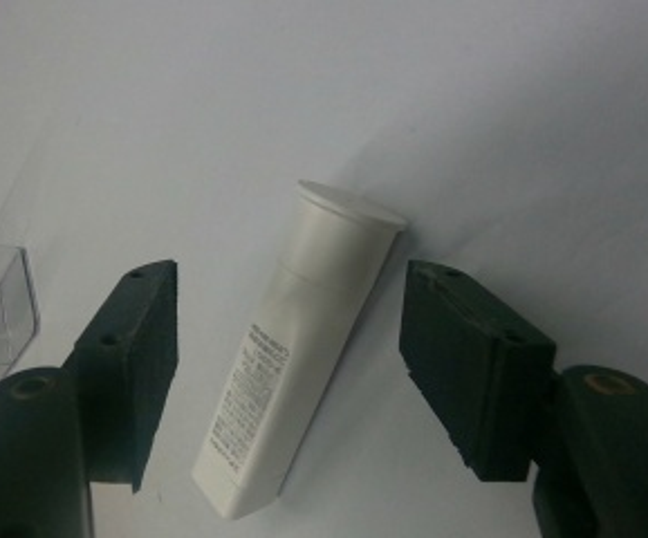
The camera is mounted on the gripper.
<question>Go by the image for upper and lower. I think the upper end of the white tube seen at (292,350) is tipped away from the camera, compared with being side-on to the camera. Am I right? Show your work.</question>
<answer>Ends: upper (361,197); lower (217,514)
Axis, lower to upper (right, down, forward): [0.40, -0.89, -0.21]
Result: No.</answer>
